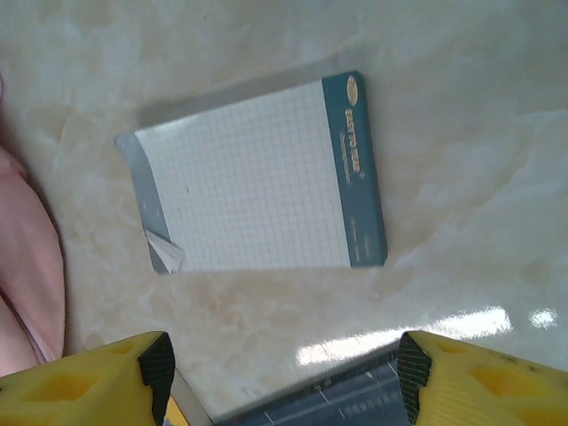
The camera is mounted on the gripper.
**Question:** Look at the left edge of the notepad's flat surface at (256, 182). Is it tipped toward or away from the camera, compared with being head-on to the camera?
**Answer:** away

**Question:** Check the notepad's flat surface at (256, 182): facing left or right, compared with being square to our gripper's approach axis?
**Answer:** left

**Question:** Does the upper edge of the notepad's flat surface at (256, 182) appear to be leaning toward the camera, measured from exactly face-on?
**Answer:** yes

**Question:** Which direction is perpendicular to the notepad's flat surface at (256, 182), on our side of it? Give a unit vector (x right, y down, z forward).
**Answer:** [-0.37, 0.29, -0.88]

